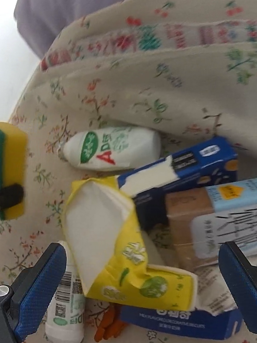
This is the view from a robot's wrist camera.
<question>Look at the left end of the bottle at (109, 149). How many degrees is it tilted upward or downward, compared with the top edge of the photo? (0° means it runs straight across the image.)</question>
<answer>down by 5°</answer>
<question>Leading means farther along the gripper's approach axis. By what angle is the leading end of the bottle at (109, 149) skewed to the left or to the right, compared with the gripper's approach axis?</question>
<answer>left by 71°</answer>
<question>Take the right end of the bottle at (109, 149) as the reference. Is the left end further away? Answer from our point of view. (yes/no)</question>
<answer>yes</answer>
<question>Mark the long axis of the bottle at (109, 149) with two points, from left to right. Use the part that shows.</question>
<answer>(58, 154) and (161, 145)</answer>
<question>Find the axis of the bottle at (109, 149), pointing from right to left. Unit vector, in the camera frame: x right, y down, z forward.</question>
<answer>x=-0.92, y=0.02, z=0.40</answer>
